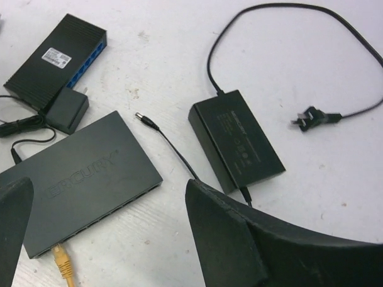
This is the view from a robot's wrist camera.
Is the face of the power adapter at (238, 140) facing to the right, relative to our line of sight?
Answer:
yes
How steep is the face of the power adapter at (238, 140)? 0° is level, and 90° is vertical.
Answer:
1 degree
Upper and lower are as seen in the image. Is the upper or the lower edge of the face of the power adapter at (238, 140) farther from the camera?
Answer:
the upper edge
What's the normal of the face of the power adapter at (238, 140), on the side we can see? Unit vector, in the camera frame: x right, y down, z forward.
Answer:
x=0.19, y=-0.39, z=-0.90
